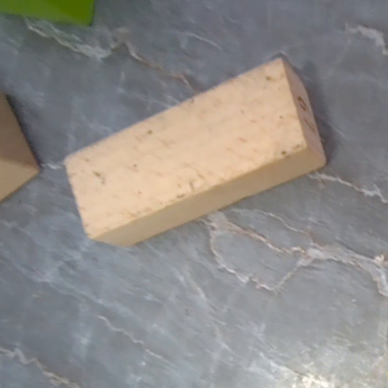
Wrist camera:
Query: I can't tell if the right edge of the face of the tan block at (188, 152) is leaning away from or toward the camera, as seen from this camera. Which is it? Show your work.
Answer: Normal (right, down, forward): x=-0.61, y=-0.16, z=-0.78
Result: toward the camera
